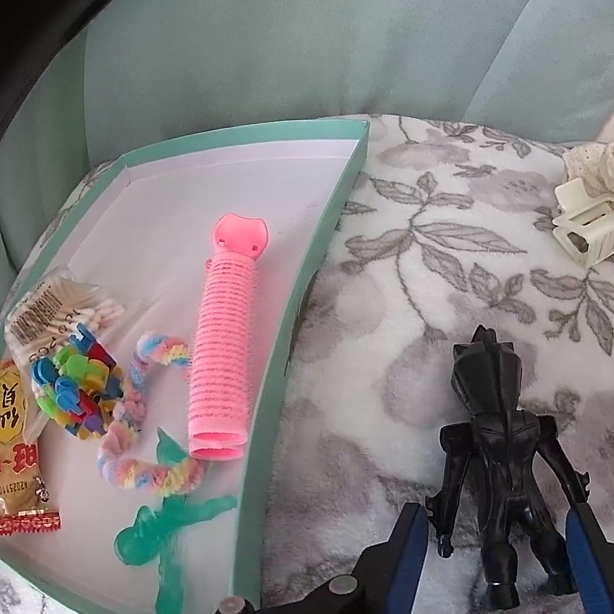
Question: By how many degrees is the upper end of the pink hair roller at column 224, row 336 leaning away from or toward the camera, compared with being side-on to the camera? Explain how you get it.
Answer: Ends: upper column 244, row 214; lower column 223, row 460
Axis, lower to upper (right, down, forward): [-0.06, -0.74, 0.67]
Result: 43° away

